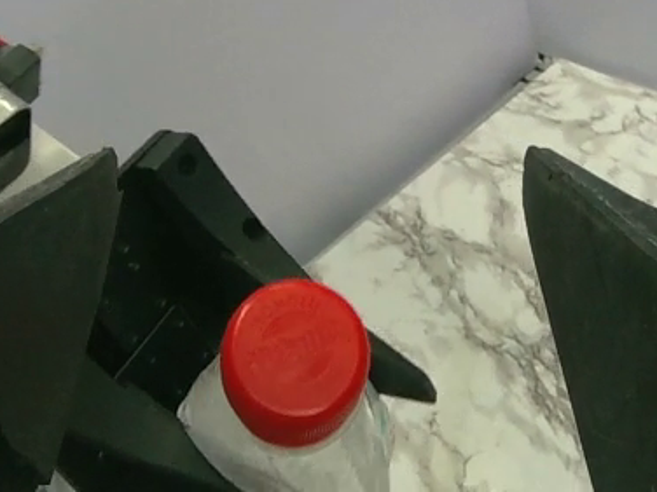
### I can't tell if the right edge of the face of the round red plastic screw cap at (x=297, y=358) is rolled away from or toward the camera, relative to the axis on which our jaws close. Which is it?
Away.

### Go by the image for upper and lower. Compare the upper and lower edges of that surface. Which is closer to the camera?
The lower edge.

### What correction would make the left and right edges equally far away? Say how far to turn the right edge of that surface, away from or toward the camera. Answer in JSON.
{"turn": "toward", "degrees": 6}

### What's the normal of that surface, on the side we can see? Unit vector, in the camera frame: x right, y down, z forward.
x=0.14, y=-0.34, z=-0.93

